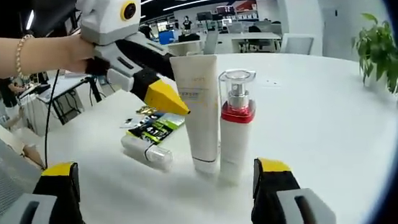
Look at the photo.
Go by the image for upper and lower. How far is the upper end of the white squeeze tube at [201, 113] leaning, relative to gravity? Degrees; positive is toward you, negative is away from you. -3
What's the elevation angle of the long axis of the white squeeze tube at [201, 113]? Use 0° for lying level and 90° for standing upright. 87°
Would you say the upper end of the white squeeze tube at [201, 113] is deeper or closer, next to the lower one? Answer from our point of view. closer
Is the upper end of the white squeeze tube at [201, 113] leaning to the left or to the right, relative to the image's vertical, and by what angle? 7° left
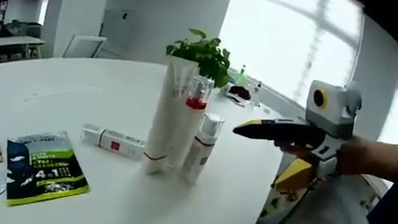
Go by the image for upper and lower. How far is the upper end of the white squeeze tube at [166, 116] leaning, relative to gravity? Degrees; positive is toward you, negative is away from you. 0
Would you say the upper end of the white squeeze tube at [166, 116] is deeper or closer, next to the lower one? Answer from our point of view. closer
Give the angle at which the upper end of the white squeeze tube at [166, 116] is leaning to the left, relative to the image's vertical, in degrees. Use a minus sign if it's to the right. -16
